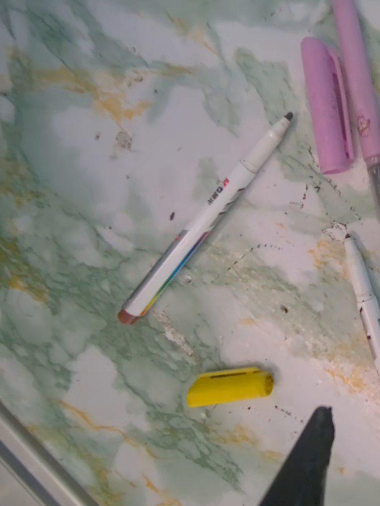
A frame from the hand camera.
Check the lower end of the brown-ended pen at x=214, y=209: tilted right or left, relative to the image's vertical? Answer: left
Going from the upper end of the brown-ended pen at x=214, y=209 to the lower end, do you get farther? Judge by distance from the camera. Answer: yes
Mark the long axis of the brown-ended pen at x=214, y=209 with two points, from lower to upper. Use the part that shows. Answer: x=124, y=323 and x=290, y=113
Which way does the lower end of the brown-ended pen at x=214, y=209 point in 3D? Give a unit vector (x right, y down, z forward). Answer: [-0.53, 0.72, 0.45]
